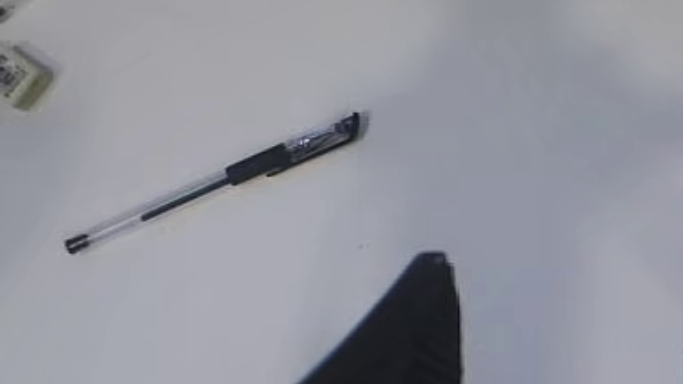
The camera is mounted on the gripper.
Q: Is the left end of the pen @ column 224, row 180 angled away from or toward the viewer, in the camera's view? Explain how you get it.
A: Ends: left column 65, row 246; right column 364, row 123
Axis, right to left (right, down, forward): [-0.88, 0.36, 0.29]
Result: Away from the viewer.
